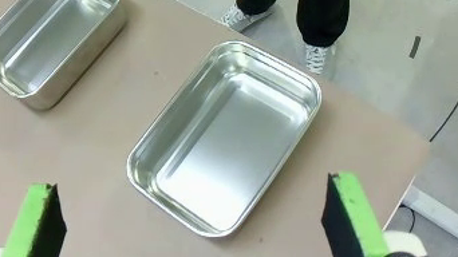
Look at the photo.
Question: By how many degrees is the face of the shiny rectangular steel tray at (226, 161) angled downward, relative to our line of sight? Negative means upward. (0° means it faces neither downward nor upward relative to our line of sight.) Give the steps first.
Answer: Normal (right, down, forward): x=-0.11, y=-0.37, z=-0.92
Result: -18

